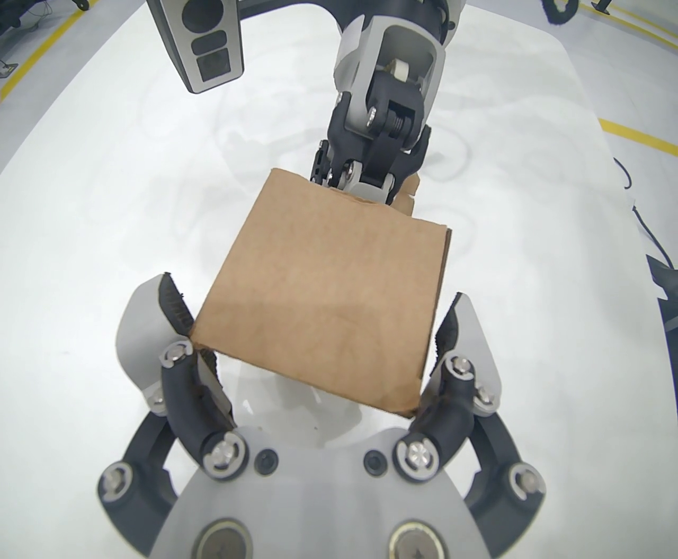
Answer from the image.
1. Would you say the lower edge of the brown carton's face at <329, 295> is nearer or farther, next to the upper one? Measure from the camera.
Nearer.
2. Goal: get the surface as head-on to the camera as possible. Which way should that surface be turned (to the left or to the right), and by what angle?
Turn it 7° left.
